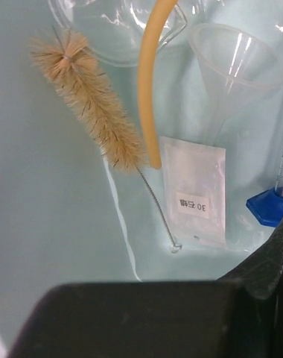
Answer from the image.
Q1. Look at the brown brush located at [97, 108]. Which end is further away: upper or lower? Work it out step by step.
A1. Ends: upper [49, 34]; lower [136, 169]
Axis, lower to upper (right, down, forward): (-0.40, -0.69, -0.60)
Result: lower

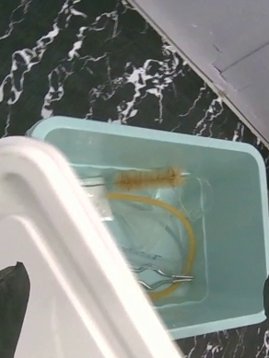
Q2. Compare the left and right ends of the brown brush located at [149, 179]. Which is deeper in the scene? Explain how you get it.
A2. Ends: left [114, 182]; right [184, 176]
Axis, right to left (right, down, forward): (-0.98, 0.08, -0.18)
Result: right

